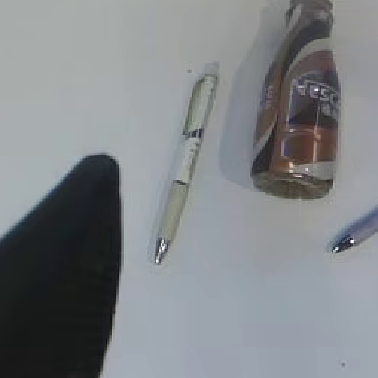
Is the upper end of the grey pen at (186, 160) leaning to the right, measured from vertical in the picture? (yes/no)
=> yes
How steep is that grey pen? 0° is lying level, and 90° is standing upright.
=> 0°
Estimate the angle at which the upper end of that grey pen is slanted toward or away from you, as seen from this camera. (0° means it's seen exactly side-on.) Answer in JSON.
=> {"direction": "away", "degrees": 16}
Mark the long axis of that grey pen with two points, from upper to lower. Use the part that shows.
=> (211, 61) and (159, 265)
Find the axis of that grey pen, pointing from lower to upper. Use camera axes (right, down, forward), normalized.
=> x=0.23, y=-0.95, z=0.23
